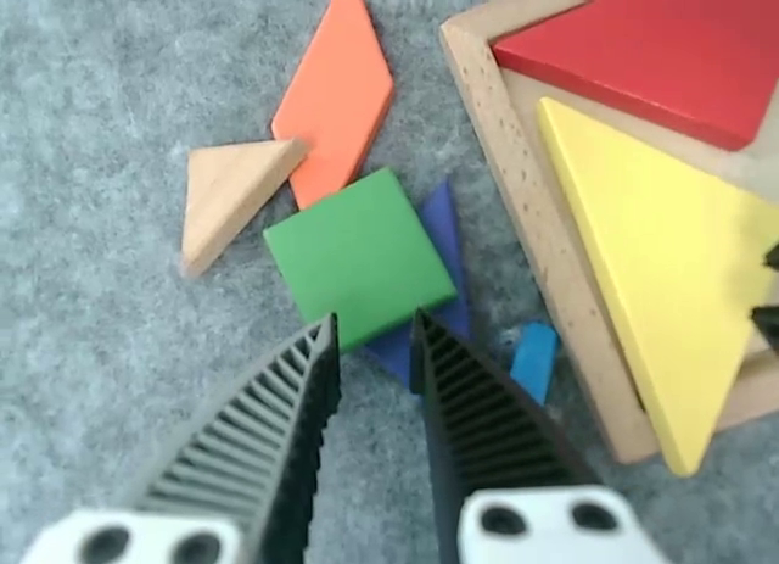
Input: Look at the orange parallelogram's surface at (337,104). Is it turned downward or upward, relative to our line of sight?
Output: up
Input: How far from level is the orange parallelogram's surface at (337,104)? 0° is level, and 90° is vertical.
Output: 2°
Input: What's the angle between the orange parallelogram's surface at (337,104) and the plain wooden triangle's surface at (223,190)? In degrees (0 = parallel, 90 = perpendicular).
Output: 15°
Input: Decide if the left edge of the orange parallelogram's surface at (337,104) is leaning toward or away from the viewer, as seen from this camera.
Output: away
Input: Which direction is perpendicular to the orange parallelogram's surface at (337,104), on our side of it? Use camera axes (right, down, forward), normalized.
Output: [-0.09, -0.24, -0.97]
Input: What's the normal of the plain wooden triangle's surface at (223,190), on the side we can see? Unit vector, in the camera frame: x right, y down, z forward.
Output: [-0.35, -0.26, -0.90]
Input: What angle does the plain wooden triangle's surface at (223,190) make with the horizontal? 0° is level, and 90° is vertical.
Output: 17°
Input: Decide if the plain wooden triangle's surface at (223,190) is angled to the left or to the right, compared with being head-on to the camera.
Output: left
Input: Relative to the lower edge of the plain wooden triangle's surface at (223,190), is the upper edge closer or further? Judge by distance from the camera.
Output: further
